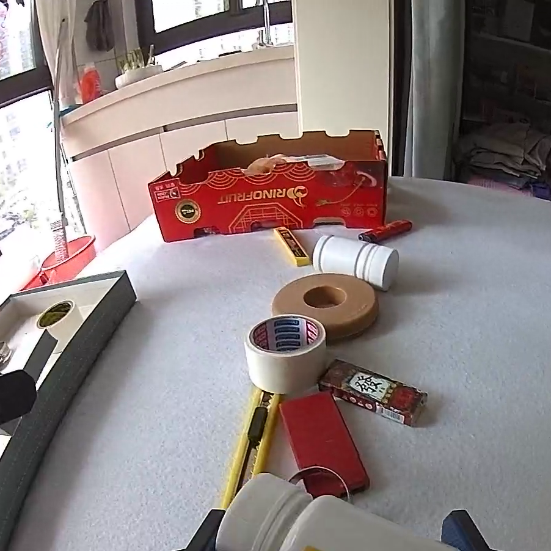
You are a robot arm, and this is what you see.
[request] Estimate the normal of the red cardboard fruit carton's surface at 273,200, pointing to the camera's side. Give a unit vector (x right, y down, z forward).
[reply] (-0.17, 0.53, -0.83)
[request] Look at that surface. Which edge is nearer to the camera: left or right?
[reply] The right edge
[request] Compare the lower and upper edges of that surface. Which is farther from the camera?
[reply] The lower edge
